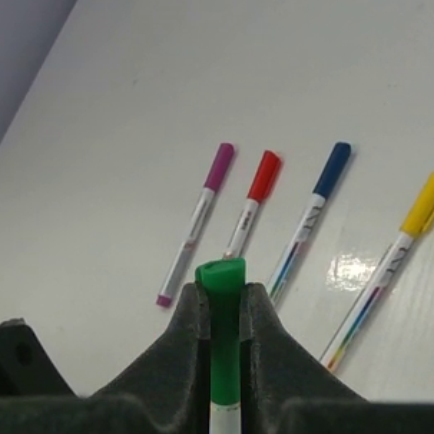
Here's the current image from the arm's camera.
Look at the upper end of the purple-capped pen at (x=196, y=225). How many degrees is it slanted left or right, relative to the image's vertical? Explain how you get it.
Ends: upper (x=228, y=143); lower (x=163, y=306)
Result: 22 degrees right
